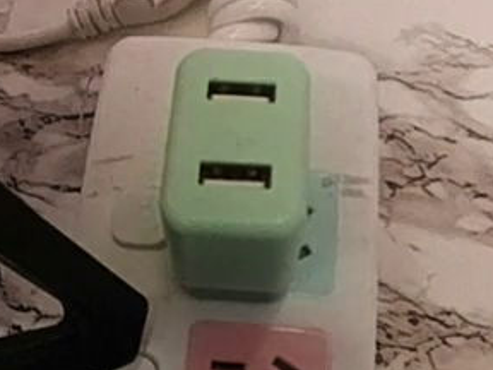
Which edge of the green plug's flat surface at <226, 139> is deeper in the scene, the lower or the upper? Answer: upper
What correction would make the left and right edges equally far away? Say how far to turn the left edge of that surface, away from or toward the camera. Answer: 0 degrees
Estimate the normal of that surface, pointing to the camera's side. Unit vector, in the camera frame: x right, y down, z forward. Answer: x=0.04, y=-0.44, z=-0.90
